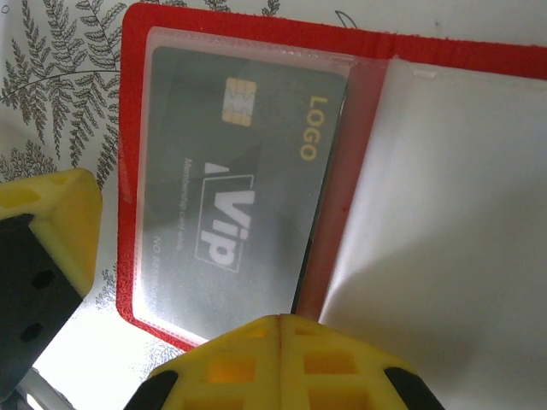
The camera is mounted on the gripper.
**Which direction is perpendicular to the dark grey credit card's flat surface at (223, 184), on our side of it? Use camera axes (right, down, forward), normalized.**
[-0.46, 0.21, -0.86]

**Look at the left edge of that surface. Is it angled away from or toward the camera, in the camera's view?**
Away

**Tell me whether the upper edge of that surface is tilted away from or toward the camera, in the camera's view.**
Toward

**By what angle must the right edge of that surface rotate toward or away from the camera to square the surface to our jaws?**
Turn it away from the camera by 27 degrees

